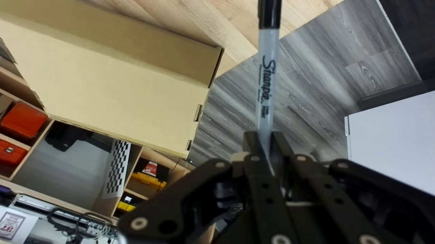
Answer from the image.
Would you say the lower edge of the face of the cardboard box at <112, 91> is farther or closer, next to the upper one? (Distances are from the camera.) farther
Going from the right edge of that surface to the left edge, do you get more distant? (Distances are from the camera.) yes
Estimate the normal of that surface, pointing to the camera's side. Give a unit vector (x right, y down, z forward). x=-0.23, y=0.81, z=-0.54
